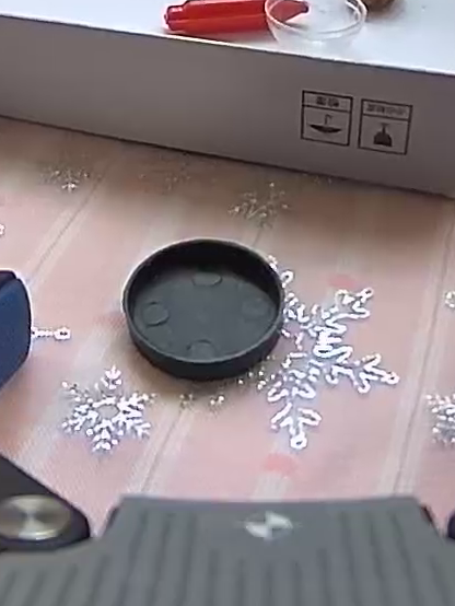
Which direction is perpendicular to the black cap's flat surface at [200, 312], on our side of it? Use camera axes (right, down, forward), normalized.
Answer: (-0.03, -0.65, -0.76)
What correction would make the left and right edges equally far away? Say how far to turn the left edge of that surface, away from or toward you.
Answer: Turn it 4 deg toward me.
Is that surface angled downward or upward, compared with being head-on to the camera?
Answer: Up.
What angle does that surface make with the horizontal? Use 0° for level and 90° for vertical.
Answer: 0 deg.
